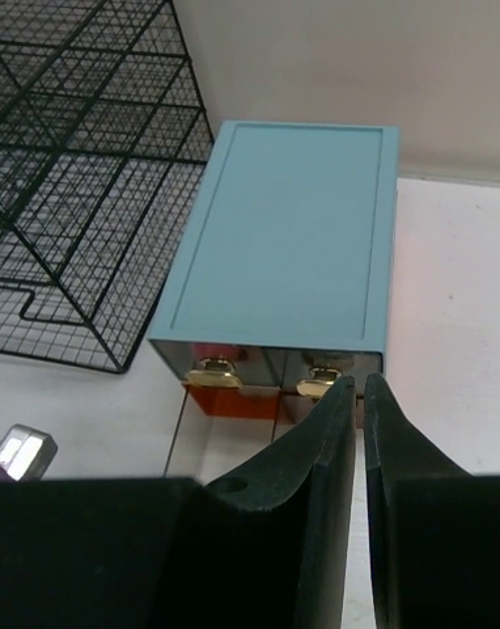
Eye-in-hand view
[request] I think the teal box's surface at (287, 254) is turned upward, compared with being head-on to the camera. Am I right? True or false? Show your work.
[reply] Normal (right, down, forward): [-0.22, -0.52, -0.82]
Result: True.
